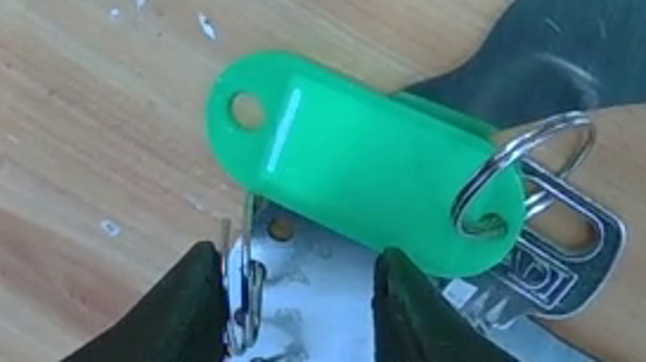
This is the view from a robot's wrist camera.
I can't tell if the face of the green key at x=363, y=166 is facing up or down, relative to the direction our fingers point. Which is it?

Up

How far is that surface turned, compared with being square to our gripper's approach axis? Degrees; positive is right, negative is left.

-18

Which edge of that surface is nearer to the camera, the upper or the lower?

The upper edge

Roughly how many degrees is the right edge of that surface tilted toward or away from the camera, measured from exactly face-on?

Toward the camera by 14°

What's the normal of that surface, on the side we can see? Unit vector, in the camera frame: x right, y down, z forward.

[-0.26, 0.34, -0.90]

